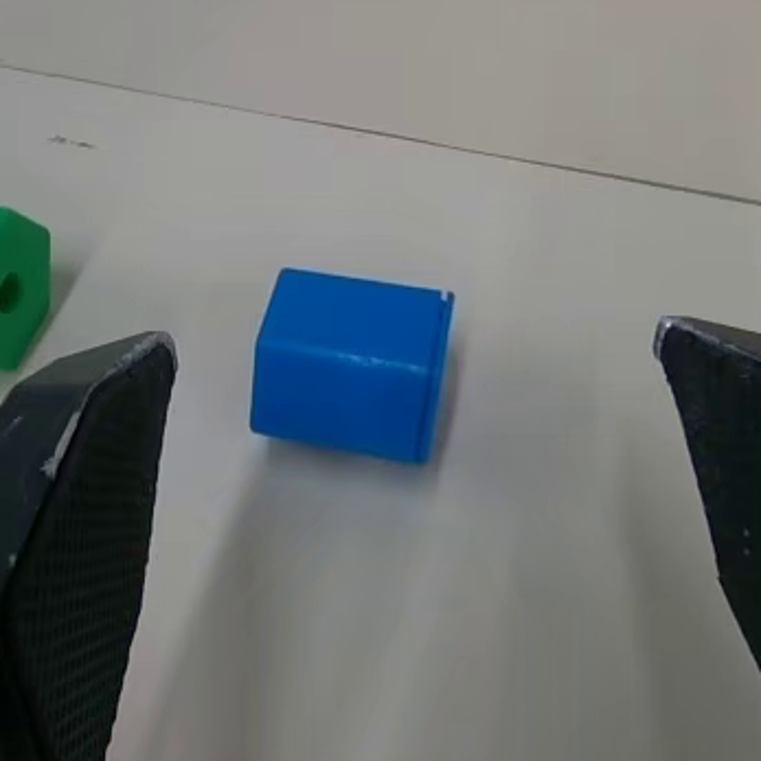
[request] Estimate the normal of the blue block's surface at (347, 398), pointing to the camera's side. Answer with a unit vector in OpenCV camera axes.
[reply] x=-0.14, y=0.44, z=-0.89
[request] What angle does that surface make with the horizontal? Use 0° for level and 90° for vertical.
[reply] 62 degrees
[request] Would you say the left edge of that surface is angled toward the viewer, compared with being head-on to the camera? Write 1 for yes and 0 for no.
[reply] 0
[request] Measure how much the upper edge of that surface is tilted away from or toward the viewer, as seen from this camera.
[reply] toward by 28 degrees
